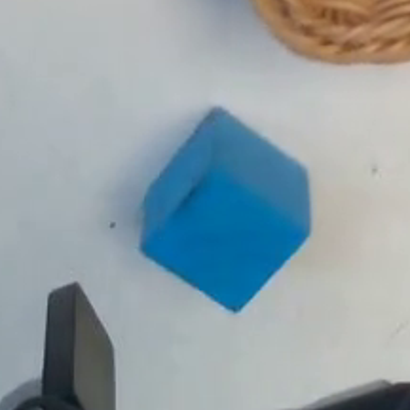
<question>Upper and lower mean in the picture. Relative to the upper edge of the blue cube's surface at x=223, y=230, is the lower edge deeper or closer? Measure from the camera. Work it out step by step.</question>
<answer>Normal (right, down, forward): [-0.06, 0.50, -0.86]
Result: deeper</answer>
